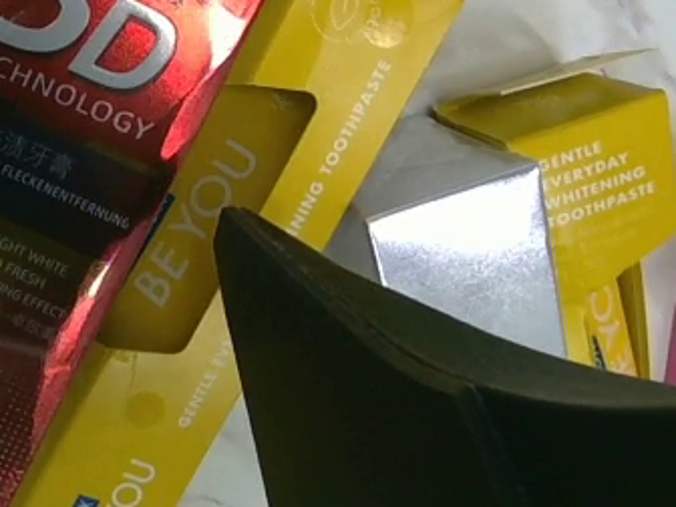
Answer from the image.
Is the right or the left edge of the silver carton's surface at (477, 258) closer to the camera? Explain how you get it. Normal (right, down, forward): x=0.39, y=0.36, z=-0.85
Result: Left.
